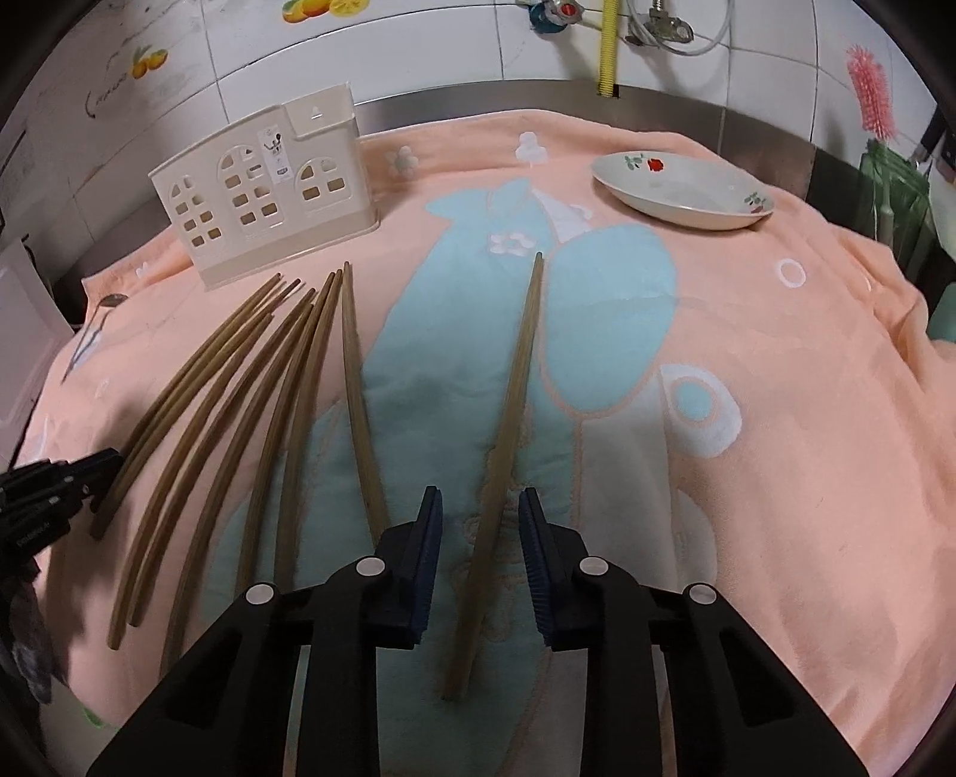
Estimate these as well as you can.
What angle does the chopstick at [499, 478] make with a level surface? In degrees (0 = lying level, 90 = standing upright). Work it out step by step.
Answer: Ends: upper [540, 252]; lower [449, 699]
Axis, lower to upper (right, down, forward): (0.21, -0.76, 0.62)
Up: (-0.12, -0.65, -0.76)
Result: 0 degrees.
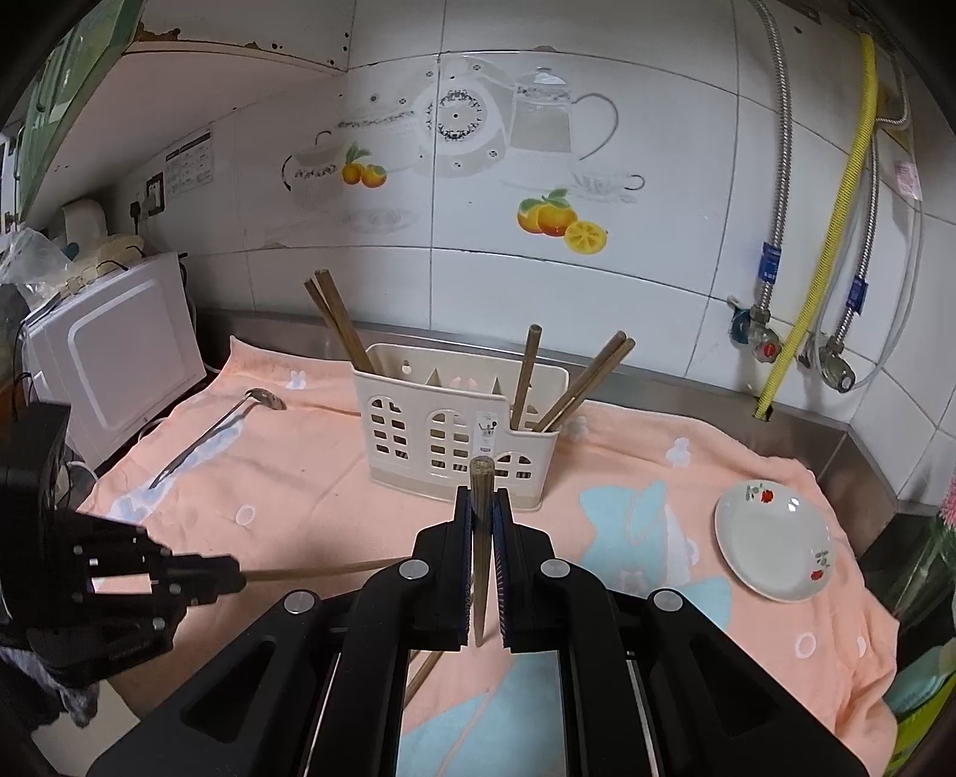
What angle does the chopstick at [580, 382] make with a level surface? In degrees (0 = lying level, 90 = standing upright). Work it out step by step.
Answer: Ends: upper [624, 332]; lower [535, 432]
Axis, lower to upper (right, down, forward): (0.27, -0.54, -0.80)
Up: (0.06, -0.84, -0.54)
Result: 64 degrees.
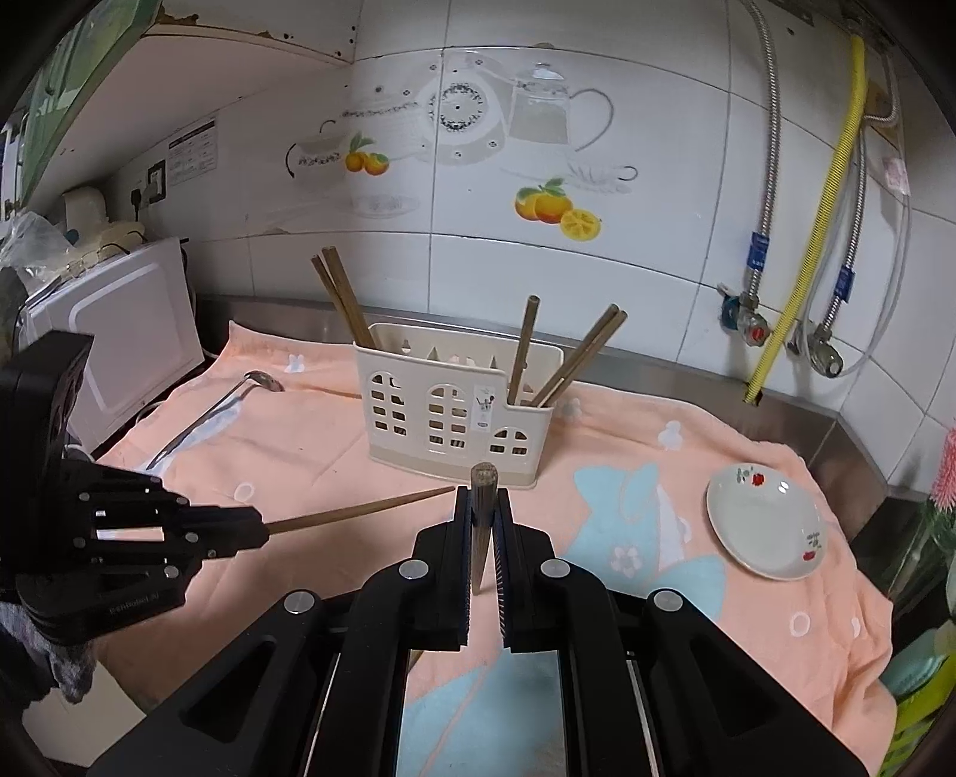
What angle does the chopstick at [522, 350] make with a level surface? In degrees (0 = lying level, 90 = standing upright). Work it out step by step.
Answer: Ends: upper [534, 295]; lower [510, 404]
Axis, lower to upper (right, down, forward): (0.04, -0.55, -0.83)
Up: (0.08, -0.83, -0.55)
Result: 67 degrees.
